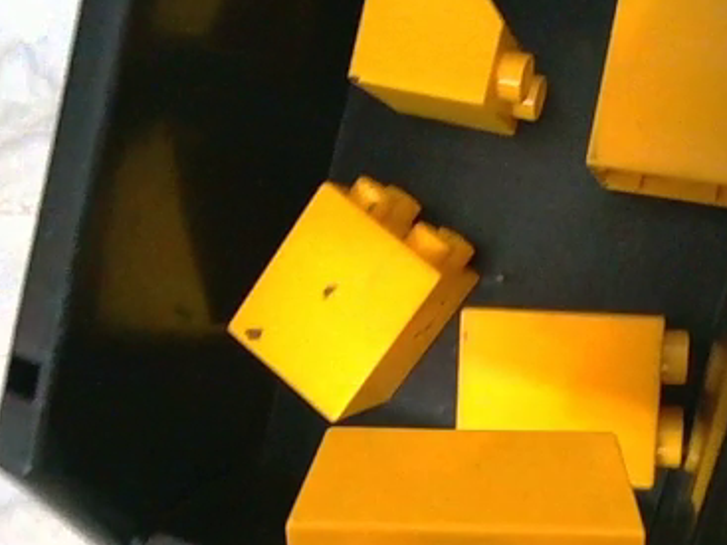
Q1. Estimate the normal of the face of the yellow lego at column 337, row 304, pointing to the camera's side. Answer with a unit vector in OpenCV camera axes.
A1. (-0.35, -0.03, -0.93)

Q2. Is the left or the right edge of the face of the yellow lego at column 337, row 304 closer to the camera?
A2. Right

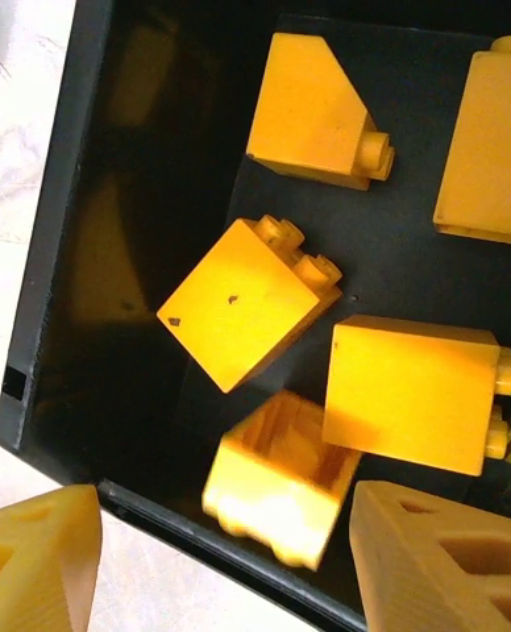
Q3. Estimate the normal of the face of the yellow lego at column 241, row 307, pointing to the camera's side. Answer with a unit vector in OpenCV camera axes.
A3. (-0.31, 0.06, -0.95)

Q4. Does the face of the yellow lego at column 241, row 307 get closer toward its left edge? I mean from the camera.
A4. No

